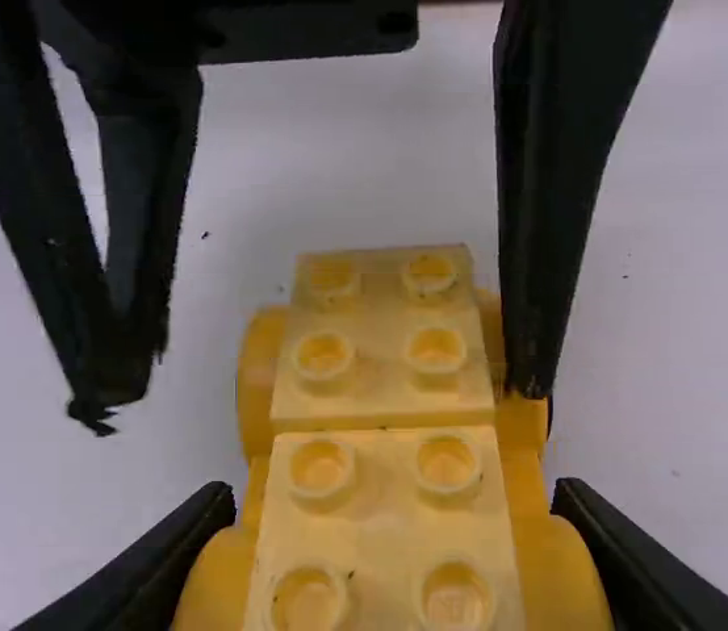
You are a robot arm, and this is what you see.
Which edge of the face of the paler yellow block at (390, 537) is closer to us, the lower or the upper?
lower
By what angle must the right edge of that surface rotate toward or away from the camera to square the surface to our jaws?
turn it away from the camera by 2 deg
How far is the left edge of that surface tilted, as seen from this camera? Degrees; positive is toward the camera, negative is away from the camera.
-4
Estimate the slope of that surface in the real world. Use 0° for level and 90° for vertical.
1 deg
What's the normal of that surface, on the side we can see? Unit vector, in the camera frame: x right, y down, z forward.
[-0.10, -0.67, -0.74]
